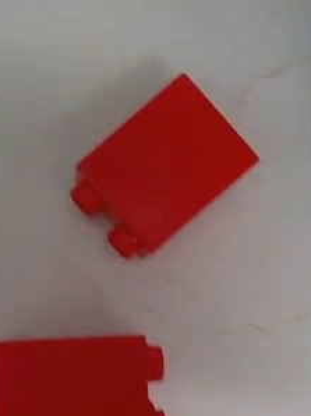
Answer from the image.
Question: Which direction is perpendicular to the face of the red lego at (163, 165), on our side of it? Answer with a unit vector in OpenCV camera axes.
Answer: [0.17, -0.20, -0.96]

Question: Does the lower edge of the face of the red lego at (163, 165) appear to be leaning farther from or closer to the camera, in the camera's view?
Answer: Closer to the camera

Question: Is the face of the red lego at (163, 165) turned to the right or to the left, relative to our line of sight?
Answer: To the right

